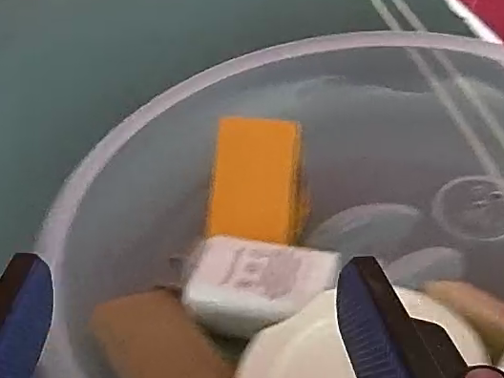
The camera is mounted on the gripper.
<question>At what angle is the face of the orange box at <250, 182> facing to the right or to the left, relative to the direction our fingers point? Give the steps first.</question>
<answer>Normal (right, down, forward): x=-0.25, y=-0.09, z=-0.96
Fingers: x=-0.10, y=-0.38, z=0.92
Result: 23 degrees to the left</answer>
